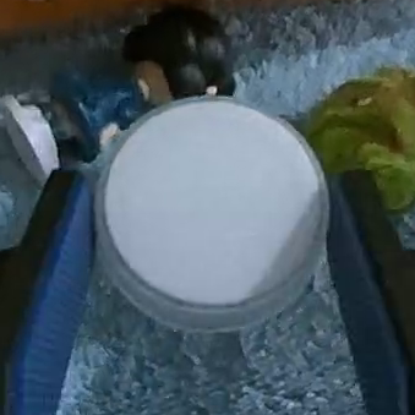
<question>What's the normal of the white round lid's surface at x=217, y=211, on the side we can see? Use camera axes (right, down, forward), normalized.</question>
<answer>[0.08, -0.30, -0.95]</answer>
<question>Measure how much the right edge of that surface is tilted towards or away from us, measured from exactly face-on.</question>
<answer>6 deg away</answer>
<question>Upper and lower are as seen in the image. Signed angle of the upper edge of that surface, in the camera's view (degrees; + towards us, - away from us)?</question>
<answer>-17</answer>
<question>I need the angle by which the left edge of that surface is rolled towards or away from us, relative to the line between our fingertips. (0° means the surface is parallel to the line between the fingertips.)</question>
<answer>4 deg towards</answer>
